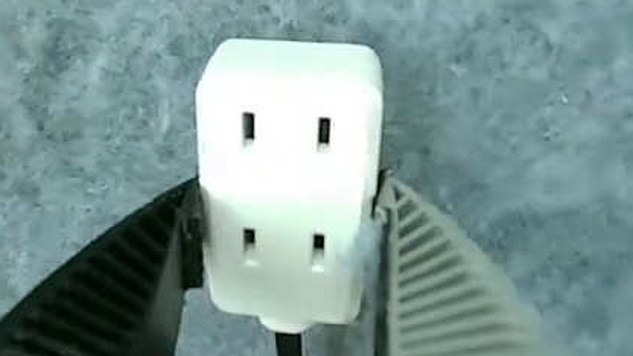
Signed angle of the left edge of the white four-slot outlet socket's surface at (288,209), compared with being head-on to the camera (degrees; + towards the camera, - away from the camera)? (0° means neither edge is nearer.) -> -12
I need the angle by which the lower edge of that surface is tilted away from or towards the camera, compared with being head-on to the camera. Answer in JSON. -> {"direction": "away", "degrees": 33}
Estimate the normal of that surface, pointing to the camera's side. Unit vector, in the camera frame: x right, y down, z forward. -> x=-0.14, y=0.49, z=-0.86
